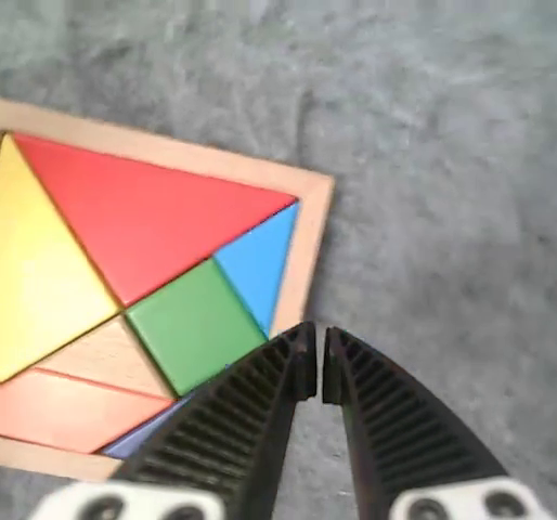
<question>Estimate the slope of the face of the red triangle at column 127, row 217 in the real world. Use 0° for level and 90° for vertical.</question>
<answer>4°</answer>
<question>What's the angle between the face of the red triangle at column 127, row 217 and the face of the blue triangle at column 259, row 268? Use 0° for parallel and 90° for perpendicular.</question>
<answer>5°</answer>
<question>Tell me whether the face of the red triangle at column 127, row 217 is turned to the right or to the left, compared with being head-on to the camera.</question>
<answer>to the left</answer>
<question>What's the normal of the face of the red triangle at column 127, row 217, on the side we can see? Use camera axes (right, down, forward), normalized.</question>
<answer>x=-0.14, y=0.01, z=-0.99</answer>
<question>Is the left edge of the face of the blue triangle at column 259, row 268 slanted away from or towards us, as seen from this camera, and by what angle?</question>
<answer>7° away from us</answer>
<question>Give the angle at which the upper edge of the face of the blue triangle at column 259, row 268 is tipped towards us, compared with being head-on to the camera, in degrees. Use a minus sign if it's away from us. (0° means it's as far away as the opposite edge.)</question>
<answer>5</answer>
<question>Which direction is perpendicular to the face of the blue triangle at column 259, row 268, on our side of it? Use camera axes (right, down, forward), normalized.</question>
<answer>x=-0.08, y=0.06, z=-1.00</answer>
